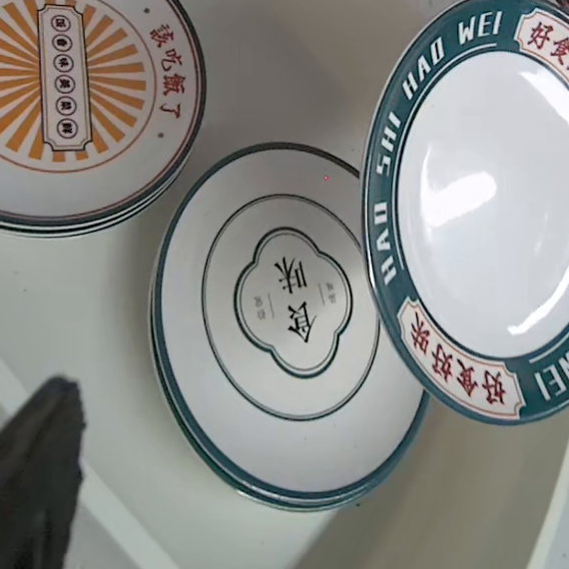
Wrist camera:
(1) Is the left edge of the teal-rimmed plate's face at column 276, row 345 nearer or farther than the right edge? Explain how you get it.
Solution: Normal (right, down, forward): x=0.48, y=-0.25, z=-0.84
Result: Nearer.
